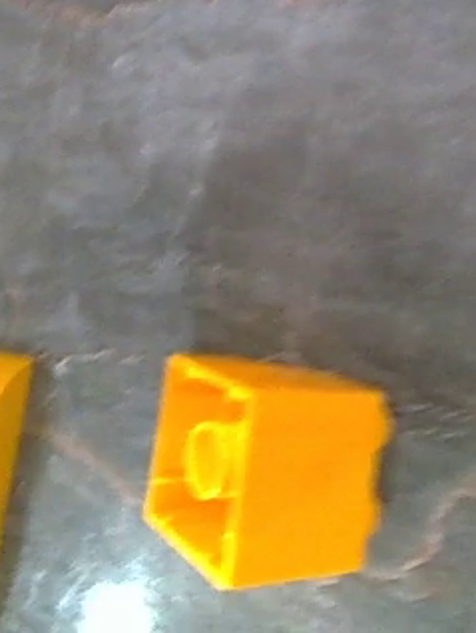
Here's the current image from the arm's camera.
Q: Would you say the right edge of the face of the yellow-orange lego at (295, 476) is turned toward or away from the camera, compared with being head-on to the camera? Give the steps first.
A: Normal (right, down, forward): [0.51, 0.14, -0.85]
Result: Away from the camera
